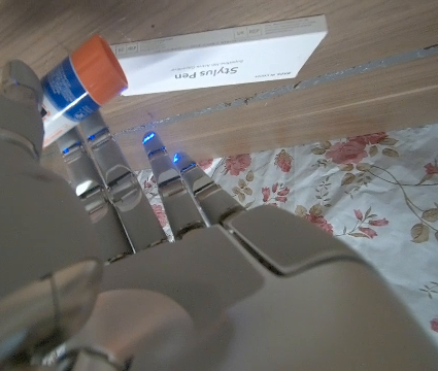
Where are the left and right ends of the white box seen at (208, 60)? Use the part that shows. (115, 71) and (323, 47)
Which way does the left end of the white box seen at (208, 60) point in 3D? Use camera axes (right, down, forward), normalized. (-0.99, 0.04, -0.15)
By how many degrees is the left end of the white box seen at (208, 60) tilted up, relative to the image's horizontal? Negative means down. -7
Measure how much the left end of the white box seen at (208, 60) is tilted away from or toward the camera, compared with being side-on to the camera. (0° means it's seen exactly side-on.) 7 degrees toward.
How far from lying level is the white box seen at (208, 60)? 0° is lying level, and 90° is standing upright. 0 degrees.
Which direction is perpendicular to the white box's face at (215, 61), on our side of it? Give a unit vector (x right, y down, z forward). (0.06, 0.98, -0.19)
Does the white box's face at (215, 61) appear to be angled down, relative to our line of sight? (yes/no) Yes.
